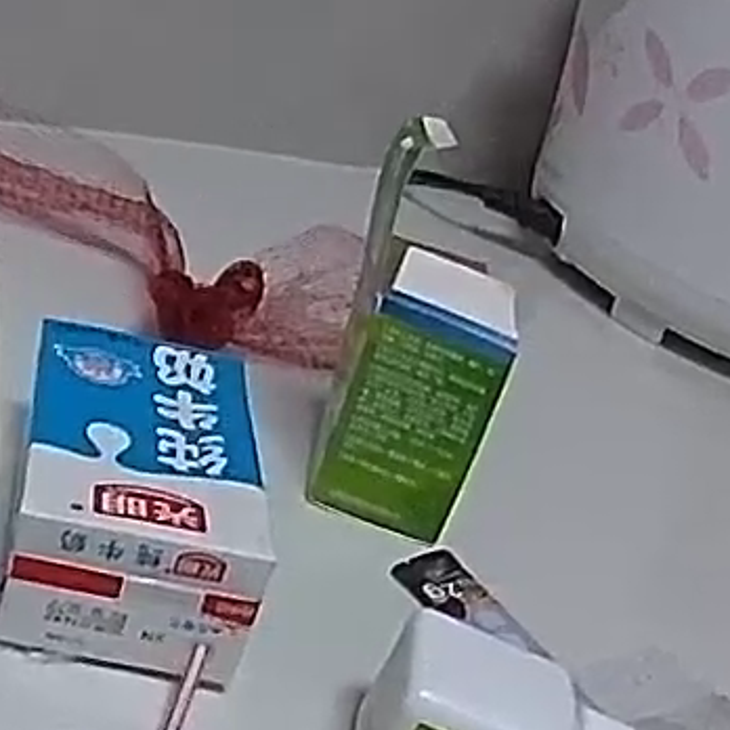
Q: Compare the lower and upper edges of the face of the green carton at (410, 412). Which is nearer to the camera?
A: Upper.
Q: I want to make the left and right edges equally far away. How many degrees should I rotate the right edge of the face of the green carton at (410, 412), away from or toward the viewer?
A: Turn it away from the viewer by 3°.
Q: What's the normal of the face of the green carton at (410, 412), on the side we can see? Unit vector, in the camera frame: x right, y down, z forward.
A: (-0.07, 0.39, -0.92)
